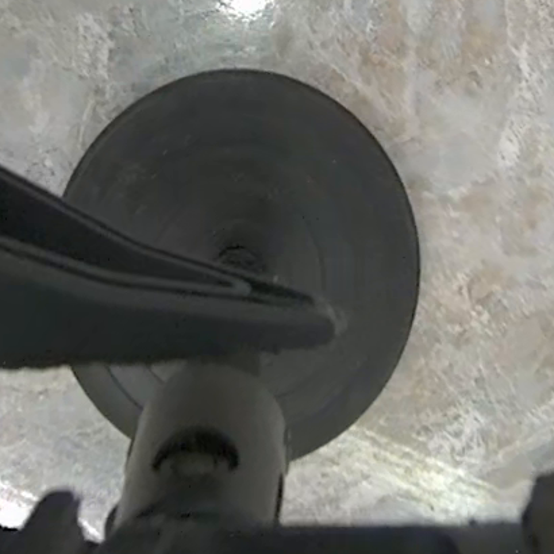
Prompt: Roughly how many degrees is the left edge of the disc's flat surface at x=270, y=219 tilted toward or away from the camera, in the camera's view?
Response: toward by 3°

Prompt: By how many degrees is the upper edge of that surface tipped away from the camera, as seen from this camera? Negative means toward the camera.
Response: -8

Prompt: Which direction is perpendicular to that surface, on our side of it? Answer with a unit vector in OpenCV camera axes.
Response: (0.06, 0.20, -0.98)

